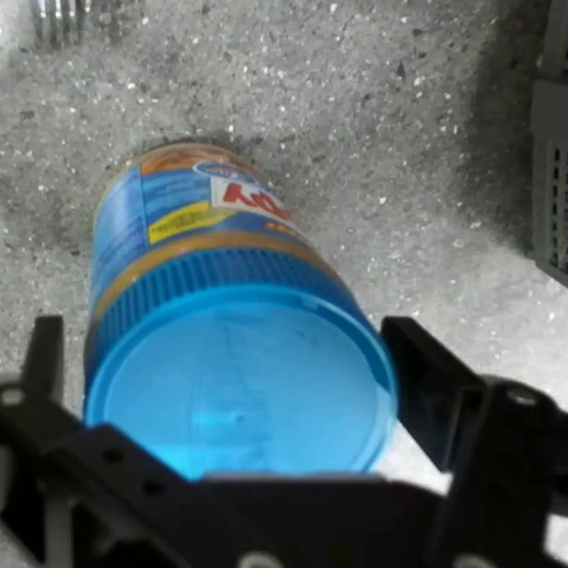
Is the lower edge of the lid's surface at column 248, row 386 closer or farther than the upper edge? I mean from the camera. farther
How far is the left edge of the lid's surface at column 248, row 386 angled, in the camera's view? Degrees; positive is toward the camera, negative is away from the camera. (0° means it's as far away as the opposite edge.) 12
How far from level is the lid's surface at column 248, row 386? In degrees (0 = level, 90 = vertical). 3 deg
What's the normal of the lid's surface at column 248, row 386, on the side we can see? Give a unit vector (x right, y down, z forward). [0.24, 0.39, -0.89]
